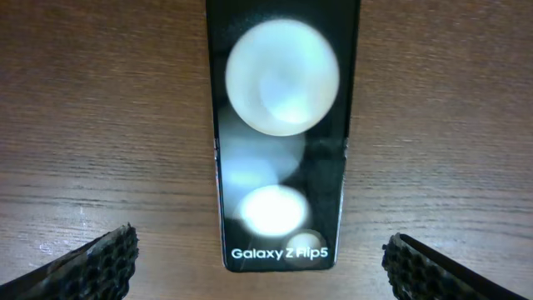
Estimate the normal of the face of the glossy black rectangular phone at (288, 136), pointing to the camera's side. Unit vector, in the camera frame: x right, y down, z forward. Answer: x=0.01, y=0.31, z=-0.95
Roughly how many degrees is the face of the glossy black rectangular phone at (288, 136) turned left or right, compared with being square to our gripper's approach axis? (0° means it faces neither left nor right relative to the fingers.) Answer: Right by 1°
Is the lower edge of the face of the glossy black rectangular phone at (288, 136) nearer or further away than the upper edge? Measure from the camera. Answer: Further away
